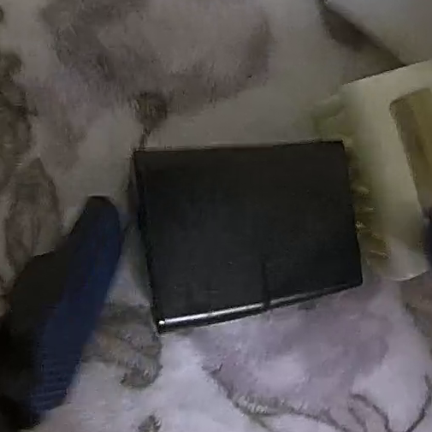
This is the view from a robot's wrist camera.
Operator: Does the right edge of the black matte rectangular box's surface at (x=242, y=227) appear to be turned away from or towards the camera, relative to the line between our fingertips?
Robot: away from the camera
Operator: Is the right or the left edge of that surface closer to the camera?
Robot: the left edge
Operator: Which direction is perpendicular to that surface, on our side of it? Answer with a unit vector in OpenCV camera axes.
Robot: x=0.19, y=-0.03, z=-0.98
